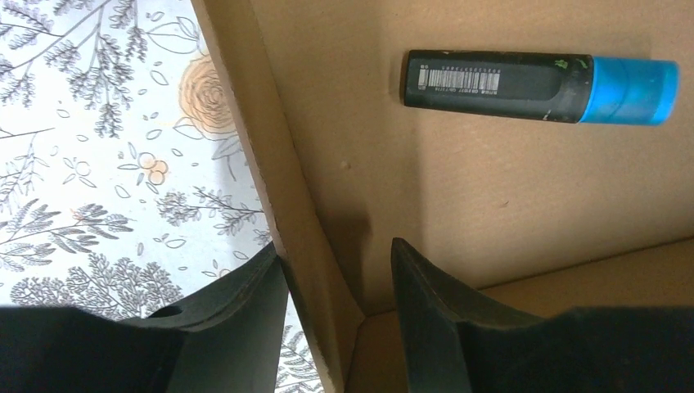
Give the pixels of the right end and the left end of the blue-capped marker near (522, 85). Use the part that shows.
(677, 97) and (403, 76)
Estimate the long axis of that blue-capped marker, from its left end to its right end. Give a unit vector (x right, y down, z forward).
x=0.98, y=0.13, z=-0.16
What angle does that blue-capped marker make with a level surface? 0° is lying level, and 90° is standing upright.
4 degrees
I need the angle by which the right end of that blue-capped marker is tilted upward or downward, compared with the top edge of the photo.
down by 5 degrees
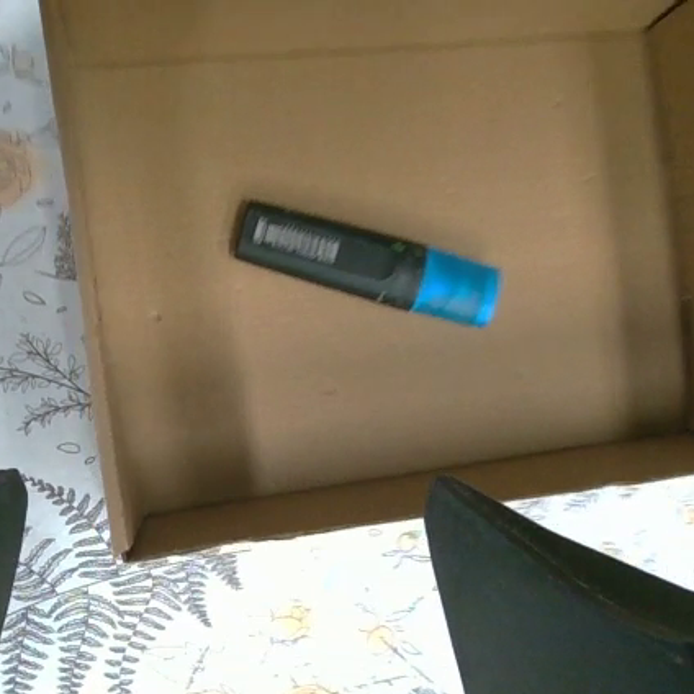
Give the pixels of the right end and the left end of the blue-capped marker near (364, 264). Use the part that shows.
(497, 301) and (236, 229)
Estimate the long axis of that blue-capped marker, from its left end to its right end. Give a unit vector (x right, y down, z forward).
x=0.95, y=0.25, z=0.20
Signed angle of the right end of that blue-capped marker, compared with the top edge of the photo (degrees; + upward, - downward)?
-15
